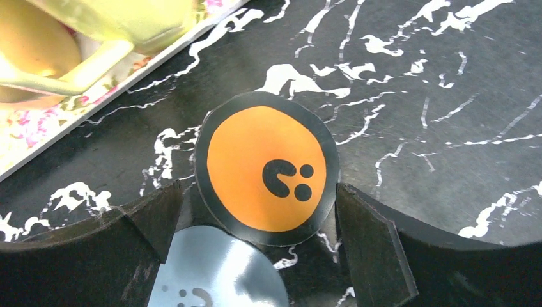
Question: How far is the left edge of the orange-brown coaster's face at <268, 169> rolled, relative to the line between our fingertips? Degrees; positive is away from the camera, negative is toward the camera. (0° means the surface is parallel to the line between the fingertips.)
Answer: 8

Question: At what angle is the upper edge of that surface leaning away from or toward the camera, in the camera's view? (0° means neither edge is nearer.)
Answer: 4° away from the camera

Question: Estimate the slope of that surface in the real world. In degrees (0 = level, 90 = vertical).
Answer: 1°

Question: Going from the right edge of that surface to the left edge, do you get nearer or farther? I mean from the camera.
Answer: Farther

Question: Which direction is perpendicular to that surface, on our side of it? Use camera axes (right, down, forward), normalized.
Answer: [-0.13, -0.13, -0.98]

